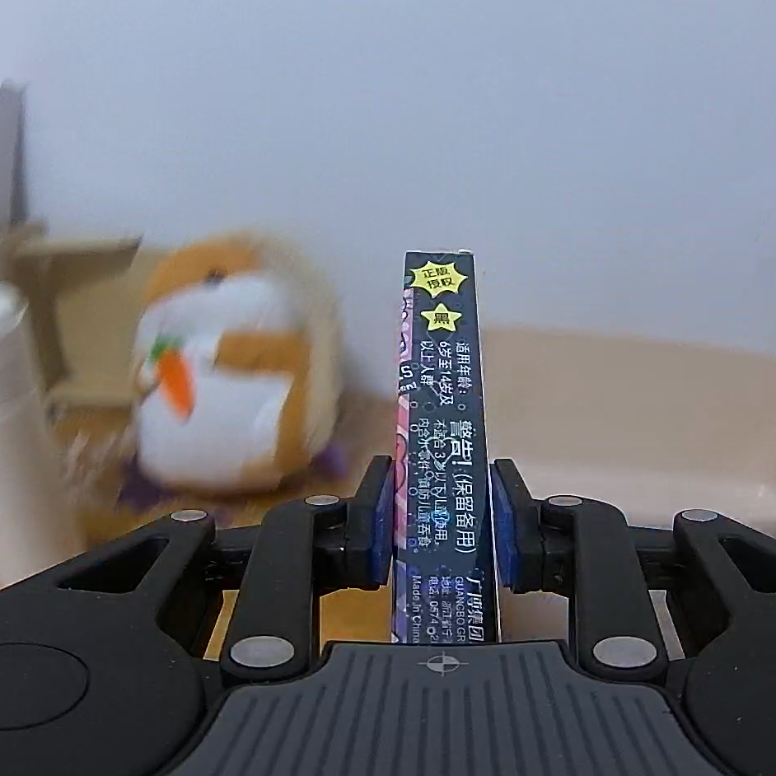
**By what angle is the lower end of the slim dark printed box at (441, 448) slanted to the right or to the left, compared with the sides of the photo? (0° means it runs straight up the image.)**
right by 2 degrees

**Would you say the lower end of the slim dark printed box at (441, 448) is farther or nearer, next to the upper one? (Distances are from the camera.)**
nearer

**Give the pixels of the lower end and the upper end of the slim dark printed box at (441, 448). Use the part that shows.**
(448, 644) and (435, 250)

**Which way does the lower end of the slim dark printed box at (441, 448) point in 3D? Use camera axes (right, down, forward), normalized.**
x=-0.03, y=0.78, z=-0.62

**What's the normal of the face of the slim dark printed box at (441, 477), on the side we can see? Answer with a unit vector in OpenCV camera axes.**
x=-0.02, y=-0.62, z=-0.78

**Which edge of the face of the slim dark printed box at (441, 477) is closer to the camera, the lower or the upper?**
lower

